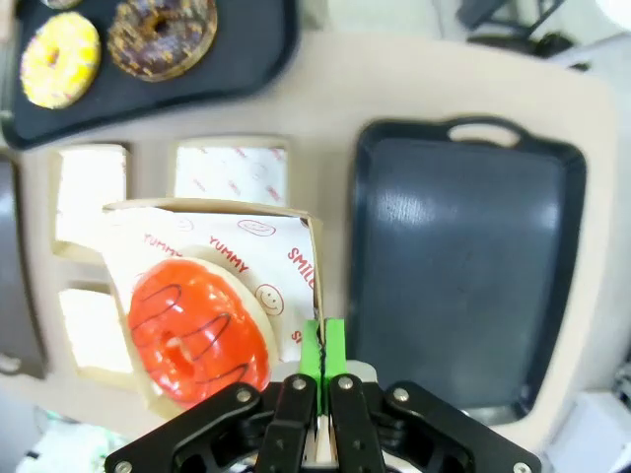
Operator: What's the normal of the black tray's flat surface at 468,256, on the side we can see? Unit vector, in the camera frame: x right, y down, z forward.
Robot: (-0.05, 0.20, -0.98)
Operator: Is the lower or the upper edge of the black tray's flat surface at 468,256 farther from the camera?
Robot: lower
